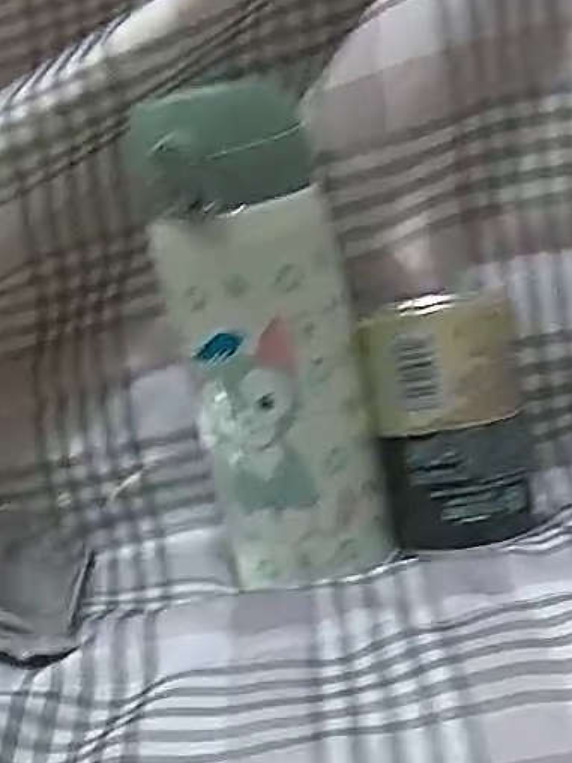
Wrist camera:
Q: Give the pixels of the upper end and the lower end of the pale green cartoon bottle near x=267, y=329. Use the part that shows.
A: x=209, y=79 and x=322, y=582
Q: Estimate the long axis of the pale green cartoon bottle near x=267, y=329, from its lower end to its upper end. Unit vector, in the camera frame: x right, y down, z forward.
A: x=-0.20, y=-0.94, z=-0.28
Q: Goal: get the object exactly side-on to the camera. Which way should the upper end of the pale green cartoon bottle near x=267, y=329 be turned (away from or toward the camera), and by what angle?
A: Turn it 14° away from the camera
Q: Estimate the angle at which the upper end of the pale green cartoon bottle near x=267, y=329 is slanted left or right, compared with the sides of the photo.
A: 13° left
